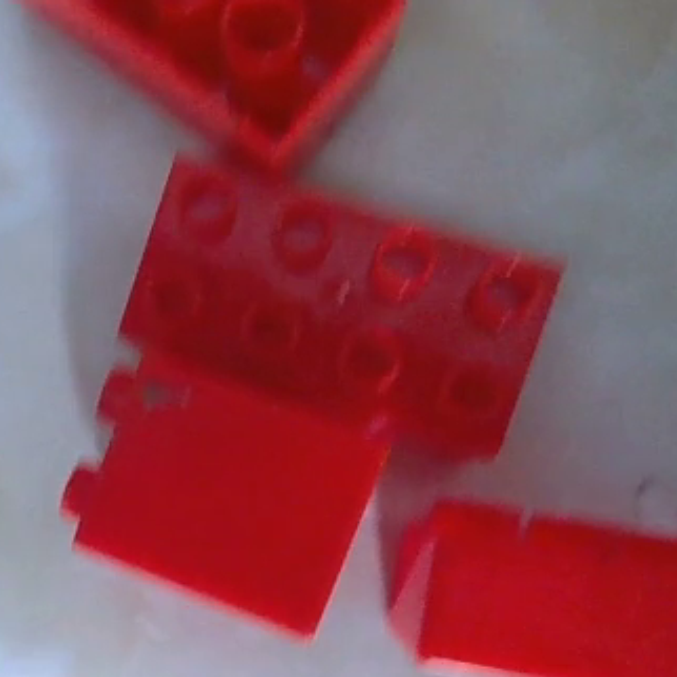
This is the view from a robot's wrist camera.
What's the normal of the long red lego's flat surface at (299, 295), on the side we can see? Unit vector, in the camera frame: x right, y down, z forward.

(0.06, -0.21, -0.97)

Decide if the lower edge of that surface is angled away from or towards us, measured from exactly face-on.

towards

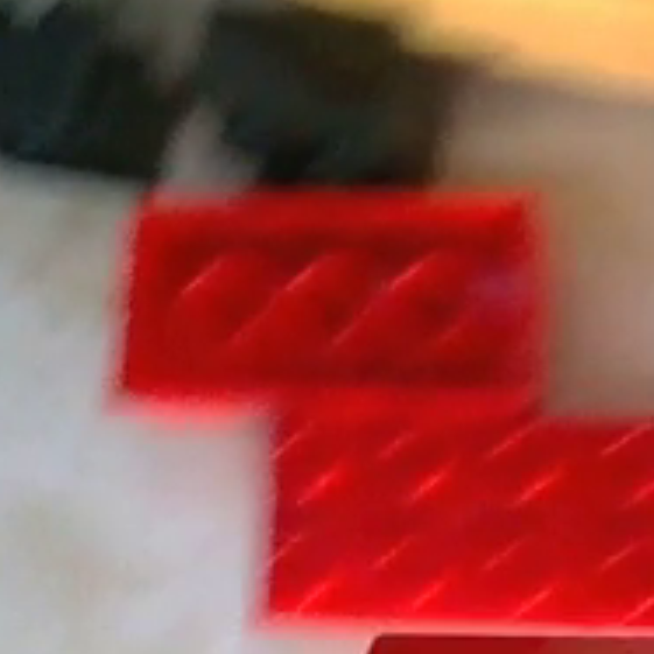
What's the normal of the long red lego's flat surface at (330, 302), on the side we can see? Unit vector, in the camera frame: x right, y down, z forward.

(-0.31, -0.20, -0.93)

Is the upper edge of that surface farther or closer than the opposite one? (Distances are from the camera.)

farther

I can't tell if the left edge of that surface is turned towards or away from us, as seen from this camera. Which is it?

away

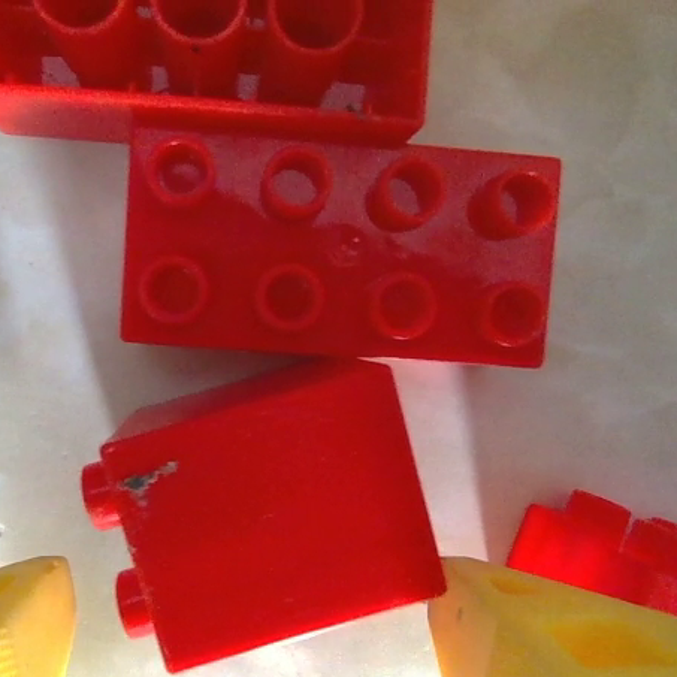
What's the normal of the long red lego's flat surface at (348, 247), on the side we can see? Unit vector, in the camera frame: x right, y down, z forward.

(0.20, 0.04, -0.98)

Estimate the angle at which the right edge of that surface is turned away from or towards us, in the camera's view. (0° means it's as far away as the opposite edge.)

12° away

